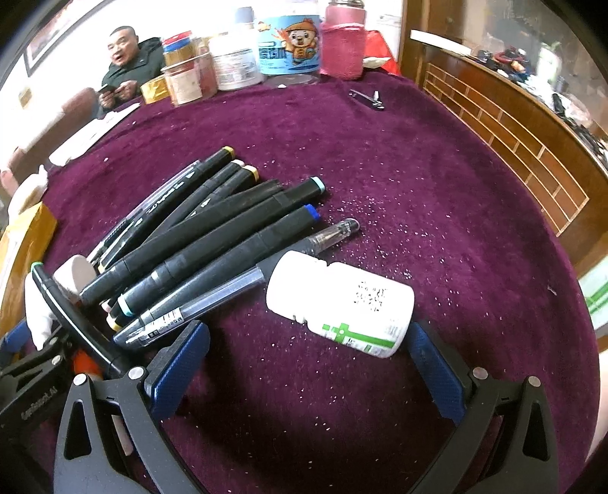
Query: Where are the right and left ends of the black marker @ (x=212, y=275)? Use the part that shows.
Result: (x=317, y=213) and (x=113, y=341)
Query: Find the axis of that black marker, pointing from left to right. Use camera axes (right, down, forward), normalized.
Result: x=0.80, y=-0.49, z=0.34
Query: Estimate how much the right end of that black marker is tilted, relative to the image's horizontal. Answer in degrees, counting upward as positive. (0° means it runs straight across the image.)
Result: 32
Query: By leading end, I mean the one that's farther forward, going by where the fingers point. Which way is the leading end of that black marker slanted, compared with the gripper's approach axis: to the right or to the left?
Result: right
